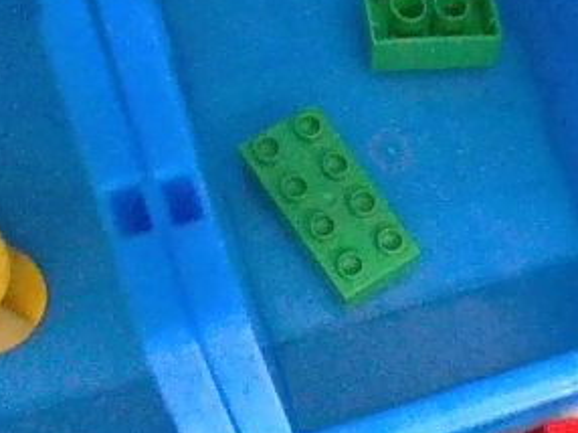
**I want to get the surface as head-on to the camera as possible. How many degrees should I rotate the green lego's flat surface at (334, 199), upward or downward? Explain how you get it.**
Normal (right, down, forward): (-0.06, -0.34, -0.94)
Result: Turn it 21 degrees downward.

